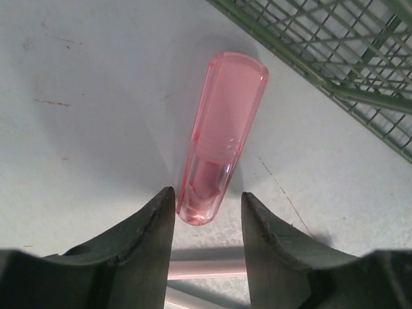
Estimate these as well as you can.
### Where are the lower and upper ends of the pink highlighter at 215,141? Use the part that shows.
191,224 and 241,53

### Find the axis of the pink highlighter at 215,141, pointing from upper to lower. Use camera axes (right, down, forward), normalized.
x=-0.26, y=0.90, z=0.36

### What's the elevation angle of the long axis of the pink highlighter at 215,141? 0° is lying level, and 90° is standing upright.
6°

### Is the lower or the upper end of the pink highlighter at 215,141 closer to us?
the upper end

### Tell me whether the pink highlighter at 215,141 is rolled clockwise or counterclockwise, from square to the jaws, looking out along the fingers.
clockwise

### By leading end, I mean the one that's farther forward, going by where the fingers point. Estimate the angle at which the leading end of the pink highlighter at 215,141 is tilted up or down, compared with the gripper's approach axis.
up by 63°

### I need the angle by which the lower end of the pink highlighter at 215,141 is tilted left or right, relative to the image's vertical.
left by 17°

